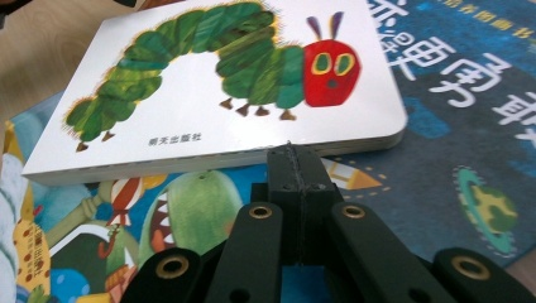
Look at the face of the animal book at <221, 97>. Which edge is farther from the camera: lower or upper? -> upper
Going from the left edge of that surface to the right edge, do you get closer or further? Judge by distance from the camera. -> closer
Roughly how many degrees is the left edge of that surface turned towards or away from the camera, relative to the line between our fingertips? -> away by 12 deg
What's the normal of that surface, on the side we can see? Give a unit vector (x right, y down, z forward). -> [-0.20, -0.51, -0.84]
